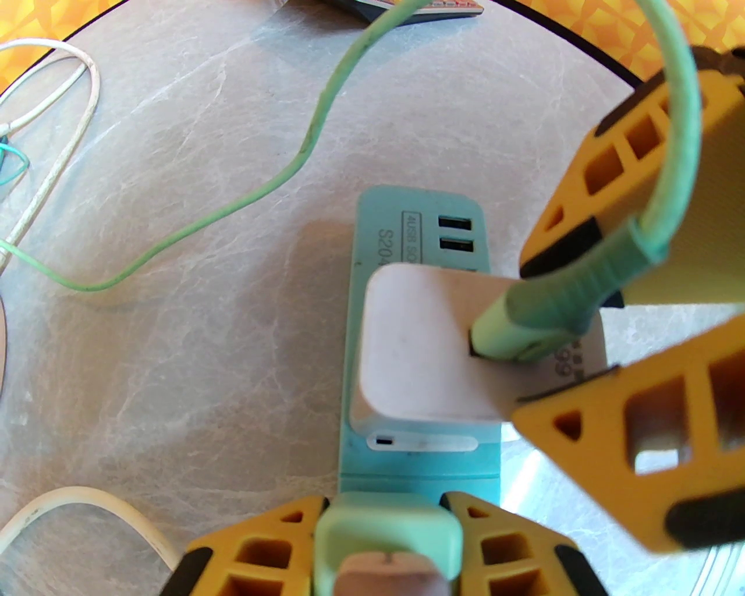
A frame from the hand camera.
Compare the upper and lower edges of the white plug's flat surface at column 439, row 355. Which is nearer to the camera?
lower
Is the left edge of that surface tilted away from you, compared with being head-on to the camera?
no
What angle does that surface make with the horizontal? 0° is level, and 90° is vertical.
1°
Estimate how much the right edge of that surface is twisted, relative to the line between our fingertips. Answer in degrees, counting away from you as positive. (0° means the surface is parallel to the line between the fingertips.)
5
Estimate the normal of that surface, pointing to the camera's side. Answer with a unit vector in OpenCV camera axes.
(0.13, -0.38, -0.92)
